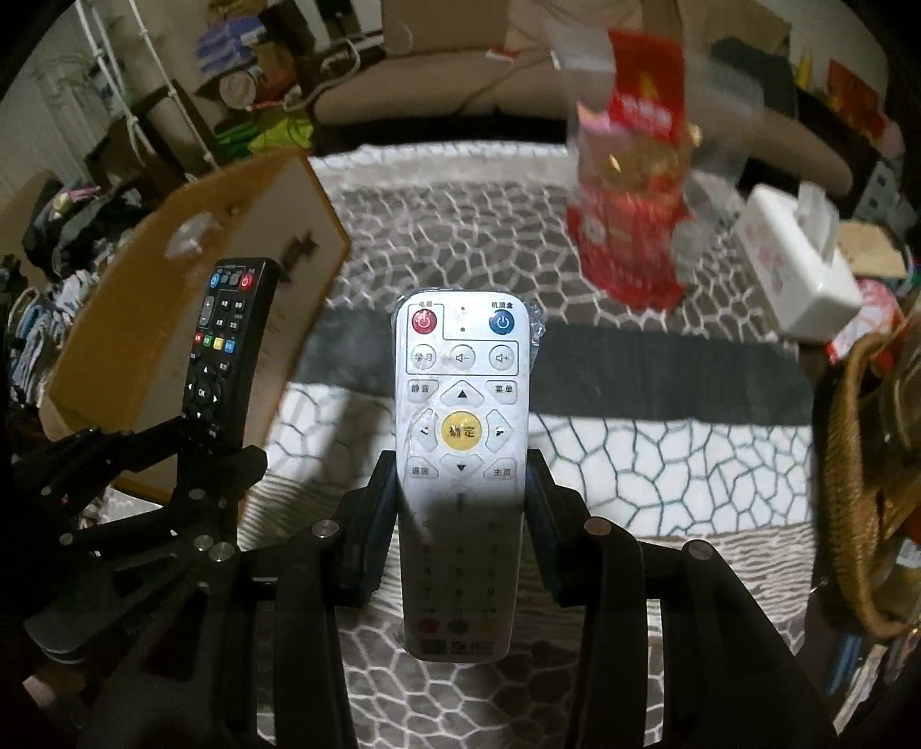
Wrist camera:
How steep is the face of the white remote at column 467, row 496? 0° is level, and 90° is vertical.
24°

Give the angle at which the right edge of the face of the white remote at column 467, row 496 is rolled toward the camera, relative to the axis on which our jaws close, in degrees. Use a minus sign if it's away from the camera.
1

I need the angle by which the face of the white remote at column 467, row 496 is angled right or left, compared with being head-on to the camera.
0°

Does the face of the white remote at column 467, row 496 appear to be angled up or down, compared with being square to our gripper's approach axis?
up

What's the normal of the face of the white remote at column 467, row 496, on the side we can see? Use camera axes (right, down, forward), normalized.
(-0.01, -0.07, -1.00)

